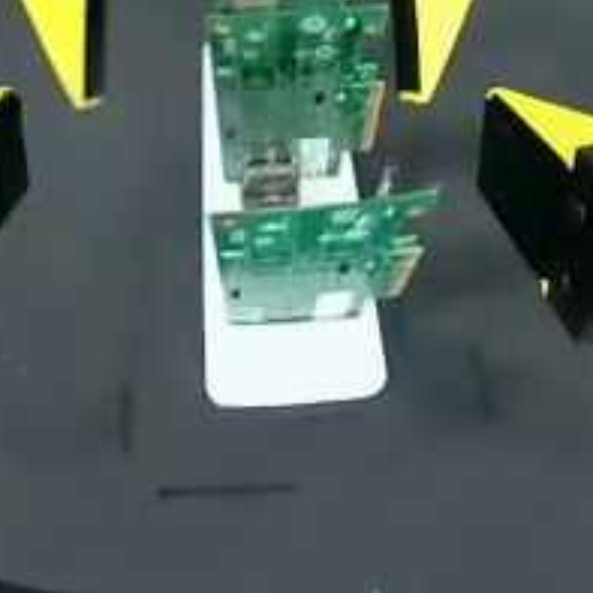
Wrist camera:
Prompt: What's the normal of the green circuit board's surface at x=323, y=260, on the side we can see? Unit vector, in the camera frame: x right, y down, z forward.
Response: [0.08, 0.95, -0.31]

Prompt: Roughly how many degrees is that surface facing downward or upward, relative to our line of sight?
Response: 69 degrees down

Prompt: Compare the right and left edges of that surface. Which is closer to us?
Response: left

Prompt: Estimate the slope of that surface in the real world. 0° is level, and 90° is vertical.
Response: 89 degrees

